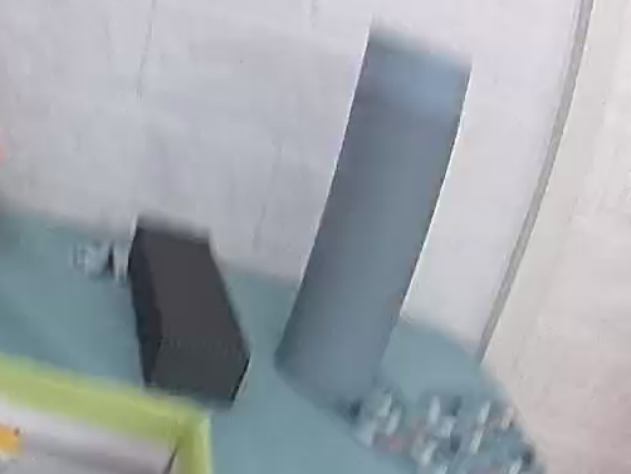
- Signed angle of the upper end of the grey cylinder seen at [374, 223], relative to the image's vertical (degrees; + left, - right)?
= -15
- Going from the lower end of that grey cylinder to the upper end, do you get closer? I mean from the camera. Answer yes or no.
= Yes
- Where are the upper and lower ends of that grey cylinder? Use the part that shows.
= [415, 43] and [317, 399]
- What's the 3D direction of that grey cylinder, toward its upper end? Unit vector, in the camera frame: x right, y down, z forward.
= x=0.29, y=-0.92, z=-0.26
